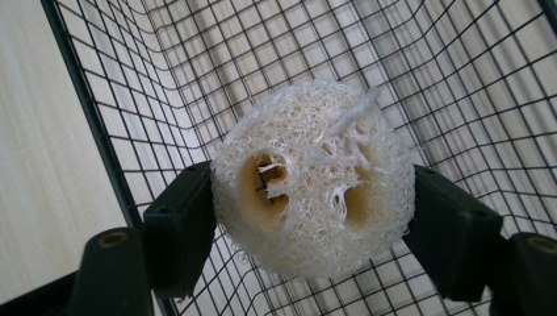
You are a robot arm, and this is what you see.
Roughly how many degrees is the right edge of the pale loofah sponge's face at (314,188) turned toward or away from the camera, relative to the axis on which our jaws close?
3 degrees toward
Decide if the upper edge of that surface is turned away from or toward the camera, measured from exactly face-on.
toward
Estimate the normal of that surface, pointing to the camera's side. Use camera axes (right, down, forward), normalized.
[-0.05, 0.15, -0.99]
